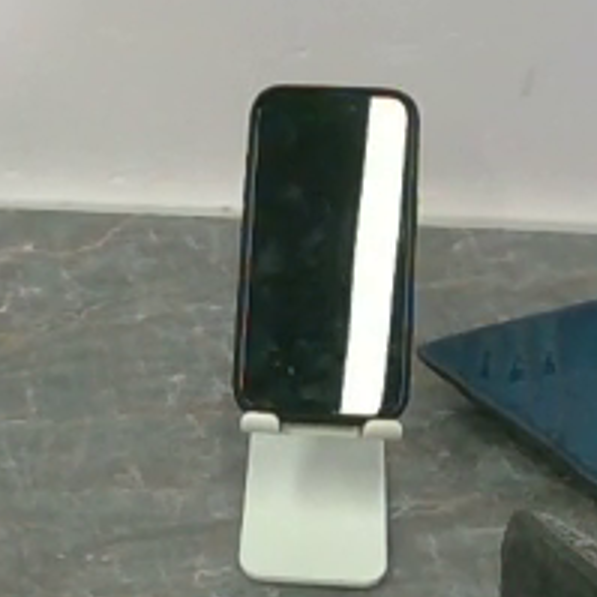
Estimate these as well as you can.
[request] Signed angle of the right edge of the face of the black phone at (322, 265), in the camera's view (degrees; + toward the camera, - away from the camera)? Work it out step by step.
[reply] Normal (right, down, forward): [-0.05, -0.22, -0.98]
Result: 2
